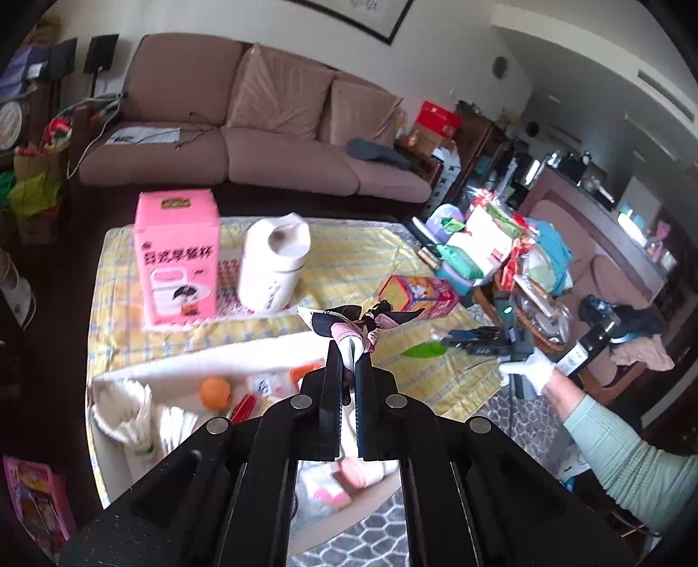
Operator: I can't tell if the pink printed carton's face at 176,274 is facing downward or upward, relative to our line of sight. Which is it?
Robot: down
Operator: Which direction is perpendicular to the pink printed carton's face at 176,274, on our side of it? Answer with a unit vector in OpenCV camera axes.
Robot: (0.54, 0.65, -0.54)
